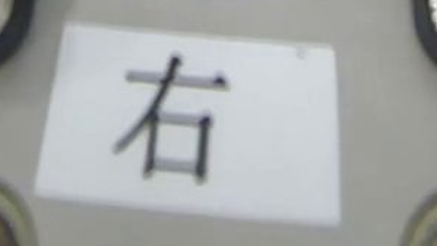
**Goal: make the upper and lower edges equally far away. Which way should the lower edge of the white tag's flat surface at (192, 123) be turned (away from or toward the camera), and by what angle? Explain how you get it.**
Normal (right, down, forward): x=0.05, y=-0.13, z=-0.99
Result: turn it away from the camera by 7°

